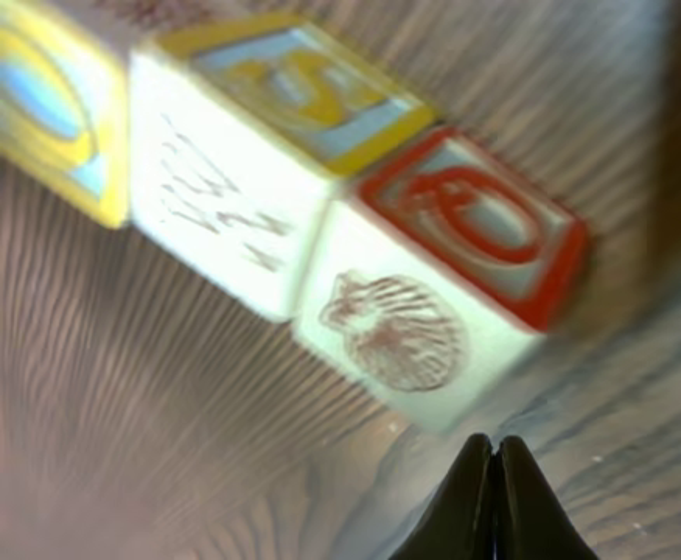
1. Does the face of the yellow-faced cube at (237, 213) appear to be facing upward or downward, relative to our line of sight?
Down
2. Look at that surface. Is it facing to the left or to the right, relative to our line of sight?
Left
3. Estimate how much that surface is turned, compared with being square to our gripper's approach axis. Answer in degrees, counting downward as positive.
10
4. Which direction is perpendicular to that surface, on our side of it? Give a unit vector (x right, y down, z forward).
(-0.51, 0.54, -0.67)
